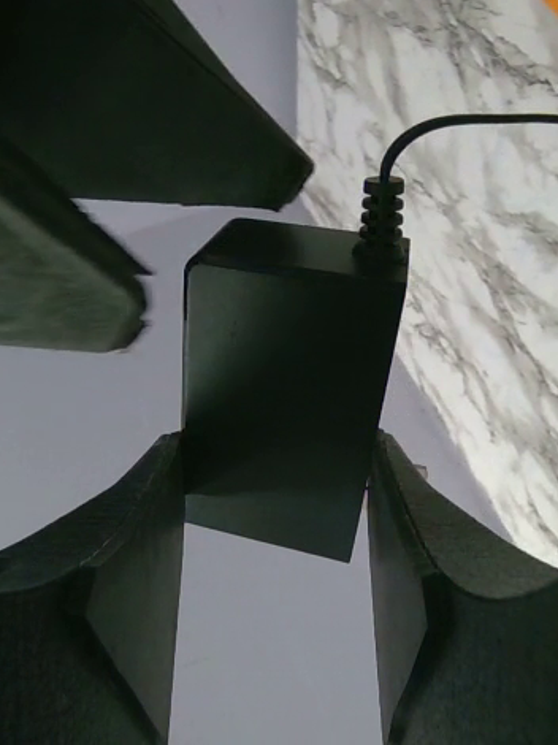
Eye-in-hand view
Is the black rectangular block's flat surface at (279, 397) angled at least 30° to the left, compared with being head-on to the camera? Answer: no
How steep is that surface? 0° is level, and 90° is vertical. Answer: 56°
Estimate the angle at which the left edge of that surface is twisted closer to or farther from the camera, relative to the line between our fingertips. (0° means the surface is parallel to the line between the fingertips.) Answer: 13° farther
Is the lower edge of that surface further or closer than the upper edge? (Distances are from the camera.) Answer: further
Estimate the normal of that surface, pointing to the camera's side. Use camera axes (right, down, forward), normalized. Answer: [-0.26, 0.46, -0.85]
